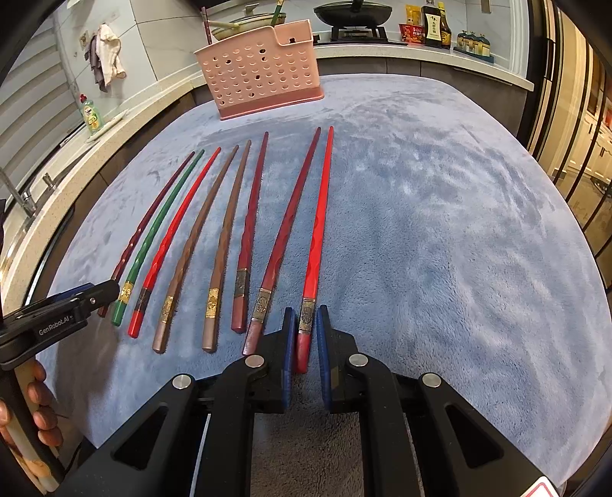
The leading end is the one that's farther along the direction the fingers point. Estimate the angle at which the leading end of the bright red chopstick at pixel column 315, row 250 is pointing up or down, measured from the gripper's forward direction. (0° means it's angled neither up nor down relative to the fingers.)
42 degrees up
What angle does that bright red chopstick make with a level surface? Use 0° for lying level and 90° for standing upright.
0 degrees
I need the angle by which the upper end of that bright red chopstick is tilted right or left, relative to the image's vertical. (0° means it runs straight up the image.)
8 degrees right
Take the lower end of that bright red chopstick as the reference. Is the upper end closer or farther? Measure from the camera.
farther
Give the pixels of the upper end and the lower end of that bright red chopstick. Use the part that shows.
column 331, row 126 and column 298, row 373
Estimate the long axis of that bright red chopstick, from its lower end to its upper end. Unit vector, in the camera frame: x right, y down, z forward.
(0.13, -0.81, 0.58)
